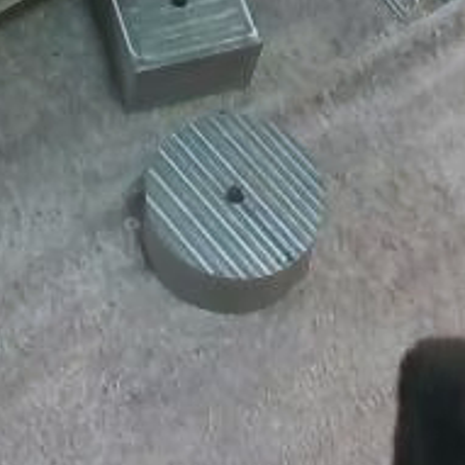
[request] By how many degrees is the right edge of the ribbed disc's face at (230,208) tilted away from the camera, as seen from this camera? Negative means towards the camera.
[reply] 4
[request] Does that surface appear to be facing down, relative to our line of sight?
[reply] no
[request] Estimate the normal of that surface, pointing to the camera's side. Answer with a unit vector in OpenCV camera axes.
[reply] (0.07, -0.34, -0.94)
